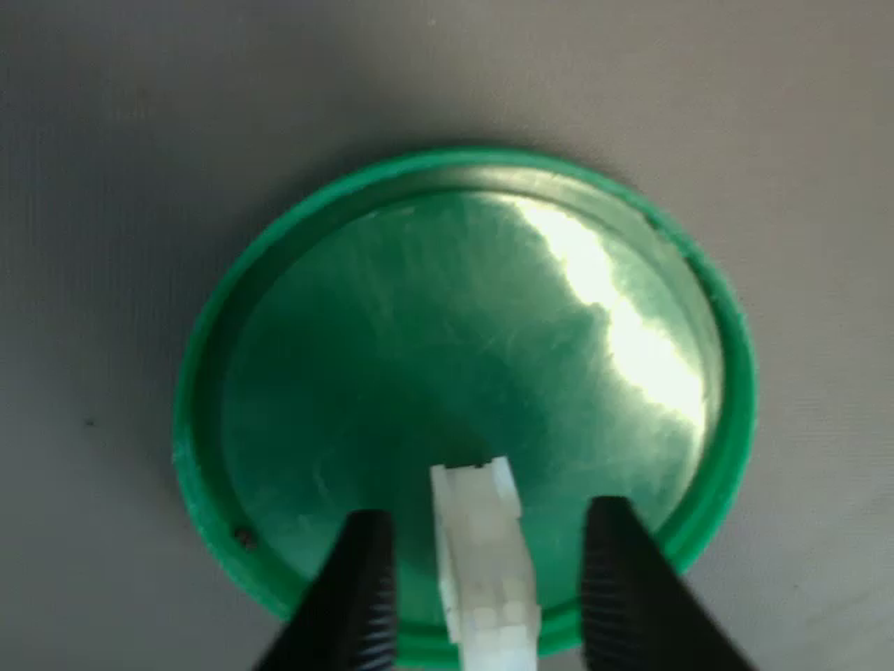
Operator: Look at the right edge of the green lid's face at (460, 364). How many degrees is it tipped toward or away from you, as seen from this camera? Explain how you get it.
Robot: Normal (right, down, forward): [0.08, 0.39, -0.92]
Result: 6 degrees away
